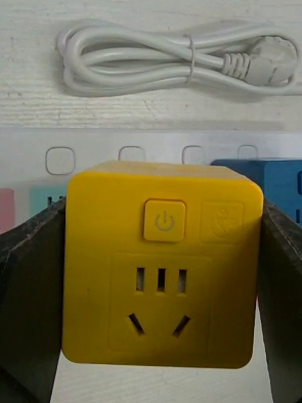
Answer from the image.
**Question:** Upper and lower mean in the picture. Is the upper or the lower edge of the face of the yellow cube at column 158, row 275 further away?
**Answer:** lower

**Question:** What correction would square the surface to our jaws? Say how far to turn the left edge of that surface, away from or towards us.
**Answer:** turn it away from us by 3°

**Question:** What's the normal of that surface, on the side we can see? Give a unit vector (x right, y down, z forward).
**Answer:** (-0.03, 0.13, -0.99)

